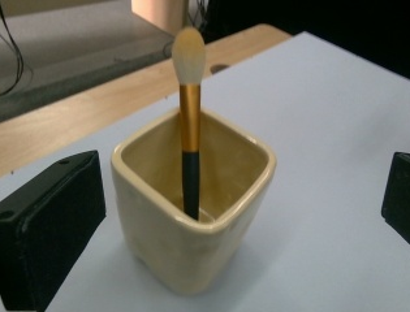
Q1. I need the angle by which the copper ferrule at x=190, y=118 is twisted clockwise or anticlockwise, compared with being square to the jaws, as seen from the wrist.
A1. 1° clockwise

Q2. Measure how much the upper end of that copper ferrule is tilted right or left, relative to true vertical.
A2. 7° left

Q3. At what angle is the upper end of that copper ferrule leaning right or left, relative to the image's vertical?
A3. 0°

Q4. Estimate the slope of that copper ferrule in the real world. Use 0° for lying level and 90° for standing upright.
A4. 54°

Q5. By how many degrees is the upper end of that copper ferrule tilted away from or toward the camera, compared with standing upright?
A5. 35° away

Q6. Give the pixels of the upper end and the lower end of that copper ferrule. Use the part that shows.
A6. x=190, y=84 and x=190, y=151

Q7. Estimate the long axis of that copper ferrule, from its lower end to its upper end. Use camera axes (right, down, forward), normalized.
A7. (0.01, -0.98, -0.22)

